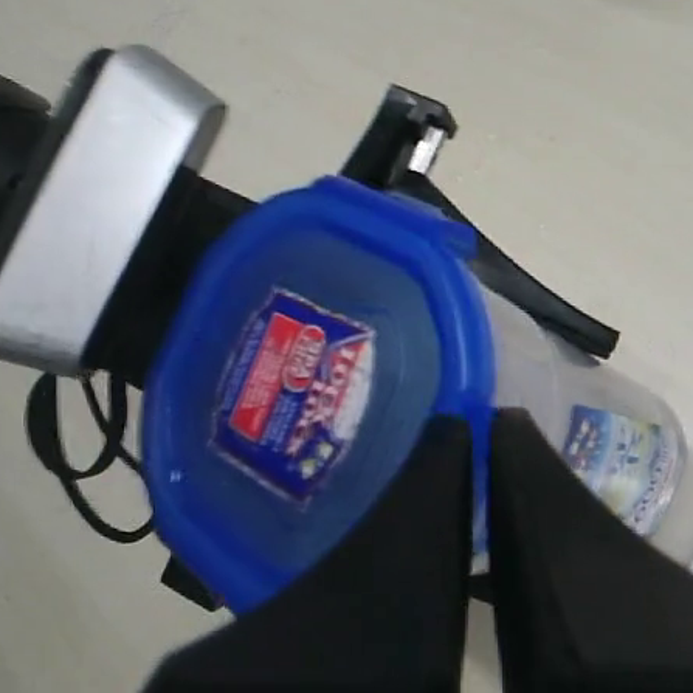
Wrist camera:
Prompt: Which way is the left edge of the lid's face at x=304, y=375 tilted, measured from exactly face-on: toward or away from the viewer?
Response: away

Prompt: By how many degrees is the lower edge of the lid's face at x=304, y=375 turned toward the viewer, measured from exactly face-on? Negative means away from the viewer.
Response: 5

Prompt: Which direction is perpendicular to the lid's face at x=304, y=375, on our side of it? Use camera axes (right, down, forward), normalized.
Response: (-0.62, -0.10, -0.78)

